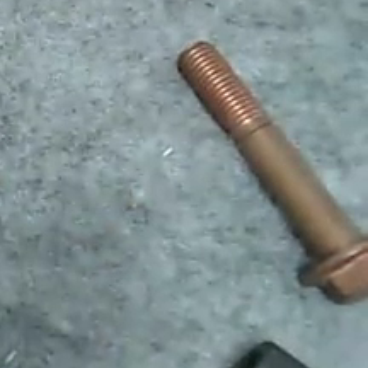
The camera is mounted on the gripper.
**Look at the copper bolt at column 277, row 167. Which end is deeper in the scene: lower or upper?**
the upper end

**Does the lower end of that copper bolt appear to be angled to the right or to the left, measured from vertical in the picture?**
to the right

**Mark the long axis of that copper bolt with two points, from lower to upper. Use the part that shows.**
column 367, row 296 and column 191, row 45

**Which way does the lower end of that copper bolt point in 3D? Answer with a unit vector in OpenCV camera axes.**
[0.48, 0.81, -0.34]

